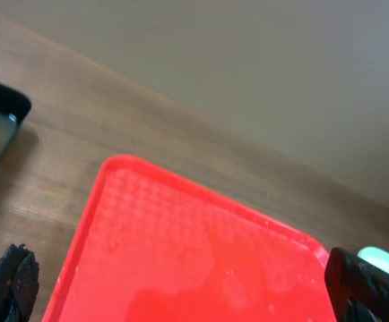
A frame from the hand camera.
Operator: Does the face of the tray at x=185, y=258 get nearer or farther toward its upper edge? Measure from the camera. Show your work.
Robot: Normal (right, down, forward): x=0.53, y=-0.66, z=-0.54
Result: farther
